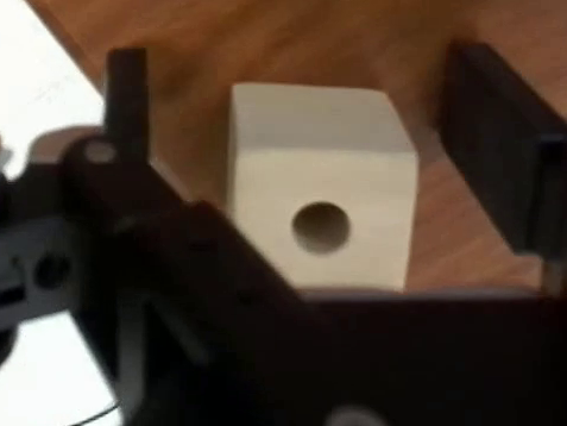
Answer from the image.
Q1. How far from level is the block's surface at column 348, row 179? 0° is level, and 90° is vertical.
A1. 2°

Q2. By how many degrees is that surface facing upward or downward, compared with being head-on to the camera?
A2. Down by 28°

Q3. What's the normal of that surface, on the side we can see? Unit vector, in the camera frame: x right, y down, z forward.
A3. [0.07, 0.50, -0.87]

